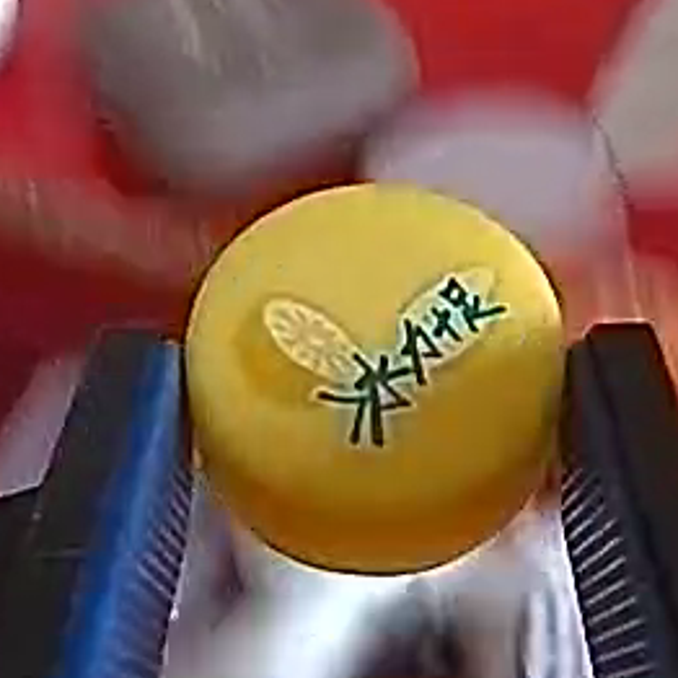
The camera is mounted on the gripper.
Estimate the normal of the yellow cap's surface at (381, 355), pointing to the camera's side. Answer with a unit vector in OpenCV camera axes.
(-0.02, -0.42, -0.91)
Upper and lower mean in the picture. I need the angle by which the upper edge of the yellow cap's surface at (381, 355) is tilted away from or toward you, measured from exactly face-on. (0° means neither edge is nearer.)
away by 25°
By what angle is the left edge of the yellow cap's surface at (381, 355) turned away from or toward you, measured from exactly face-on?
0°
